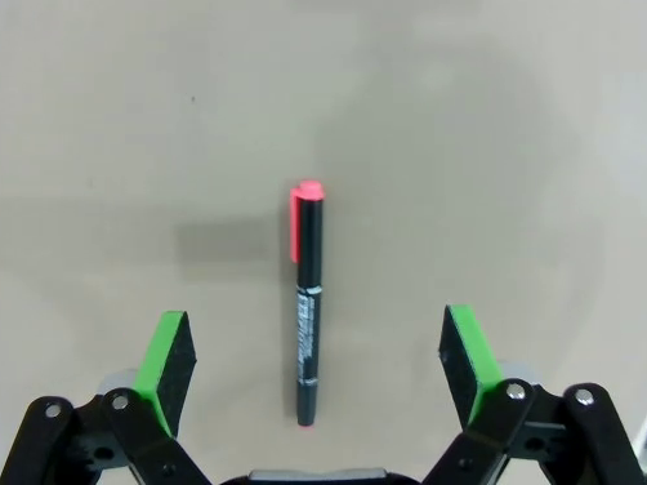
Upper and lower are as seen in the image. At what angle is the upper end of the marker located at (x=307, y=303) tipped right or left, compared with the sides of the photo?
0 degrees.
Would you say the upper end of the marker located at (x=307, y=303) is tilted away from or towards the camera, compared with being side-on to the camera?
Towards.
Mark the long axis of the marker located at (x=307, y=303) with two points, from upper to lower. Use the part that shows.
(x=307, y=181) and (x=308, y=426)
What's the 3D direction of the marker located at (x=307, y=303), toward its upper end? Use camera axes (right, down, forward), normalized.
[0.01, -0.93, -0.37]
